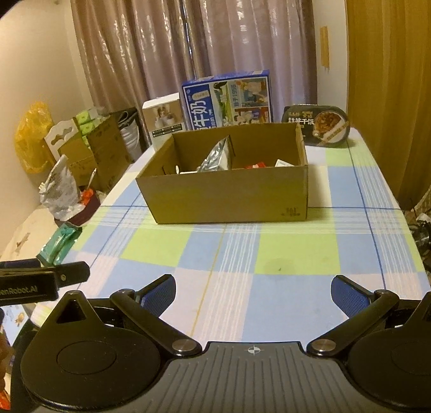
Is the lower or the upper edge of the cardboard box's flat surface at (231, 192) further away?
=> Lower
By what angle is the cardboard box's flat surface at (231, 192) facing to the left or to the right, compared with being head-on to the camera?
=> 11° left
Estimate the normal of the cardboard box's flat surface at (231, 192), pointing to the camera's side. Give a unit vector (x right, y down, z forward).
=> [-0.20, 0.66, -0.73]
